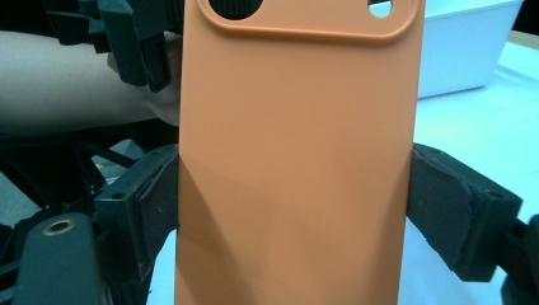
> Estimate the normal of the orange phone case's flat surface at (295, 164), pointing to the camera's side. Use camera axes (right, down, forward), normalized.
(-0.03, 0.11, -0.99)
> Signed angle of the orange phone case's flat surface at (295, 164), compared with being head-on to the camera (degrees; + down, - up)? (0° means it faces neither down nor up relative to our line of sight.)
9
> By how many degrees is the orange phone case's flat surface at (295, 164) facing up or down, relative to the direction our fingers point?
11° up.
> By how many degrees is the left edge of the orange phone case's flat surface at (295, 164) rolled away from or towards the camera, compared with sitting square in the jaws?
2° away.
